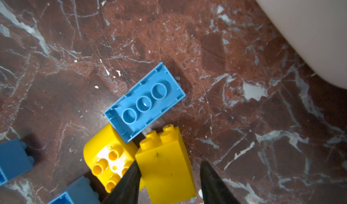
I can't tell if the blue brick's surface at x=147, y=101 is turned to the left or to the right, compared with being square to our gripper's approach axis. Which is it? Left
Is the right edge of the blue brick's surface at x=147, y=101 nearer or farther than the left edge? Nearer
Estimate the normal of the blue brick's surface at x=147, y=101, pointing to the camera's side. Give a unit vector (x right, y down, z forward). (-0.09, 0.11, -0.99)
